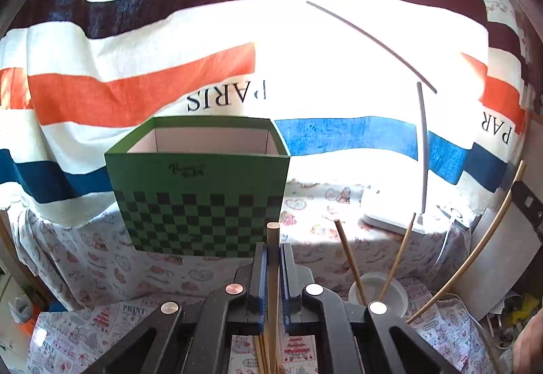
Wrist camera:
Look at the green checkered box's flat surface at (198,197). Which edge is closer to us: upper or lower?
Upper.

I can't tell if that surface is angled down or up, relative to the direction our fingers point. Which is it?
Down.

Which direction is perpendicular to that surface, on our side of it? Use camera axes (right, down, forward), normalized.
[0.11, 0.55, -0.83]

